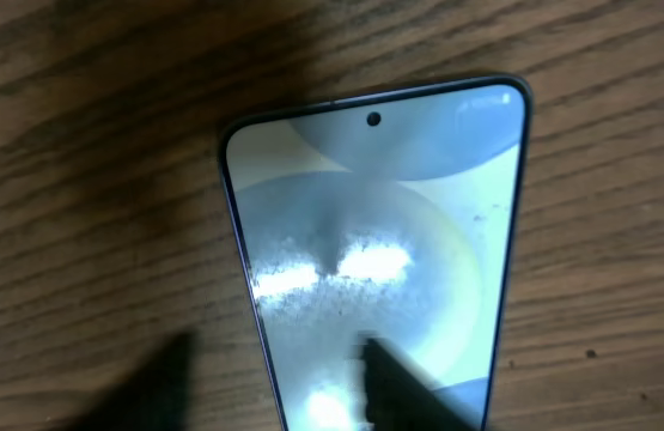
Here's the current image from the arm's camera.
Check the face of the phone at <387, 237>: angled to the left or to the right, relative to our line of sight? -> Right
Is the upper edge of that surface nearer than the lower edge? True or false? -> True
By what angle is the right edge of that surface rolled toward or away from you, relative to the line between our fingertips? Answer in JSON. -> {"direction": "away", "degrees": 2}
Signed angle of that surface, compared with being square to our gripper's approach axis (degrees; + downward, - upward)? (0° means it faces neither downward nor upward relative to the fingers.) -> 0
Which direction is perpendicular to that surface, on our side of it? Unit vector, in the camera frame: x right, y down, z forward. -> (0.15, 0.44, -0.88)
